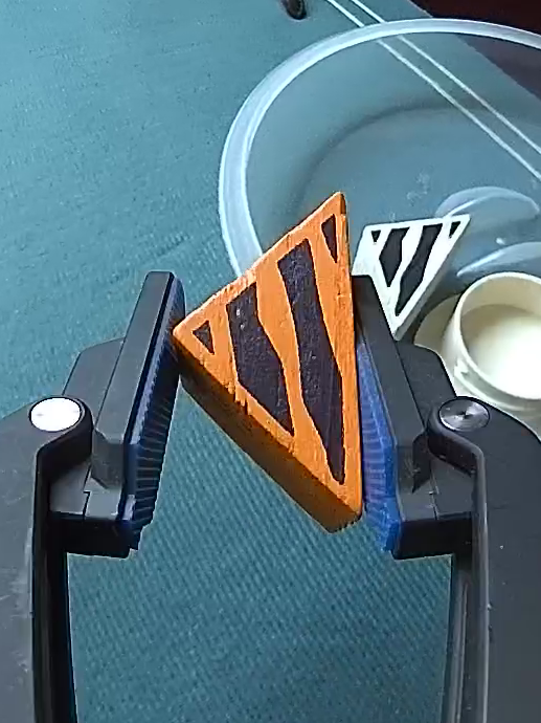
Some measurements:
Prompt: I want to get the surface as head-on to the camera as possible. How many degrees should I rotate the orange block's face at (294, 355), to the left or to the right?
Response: Turn it 9 deg left

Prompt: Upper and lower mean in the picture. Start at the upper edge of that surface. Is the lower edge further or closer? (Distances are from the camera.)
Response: Closer

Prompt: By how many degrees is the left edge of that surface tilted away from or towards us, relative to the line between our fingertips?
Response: 4 deg towards

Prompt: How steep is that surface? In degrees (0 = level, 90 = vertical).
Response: 10 deg

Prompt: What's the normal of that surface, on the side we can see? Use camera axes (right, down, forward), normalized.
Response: (0.11, -0.29, -0.95)

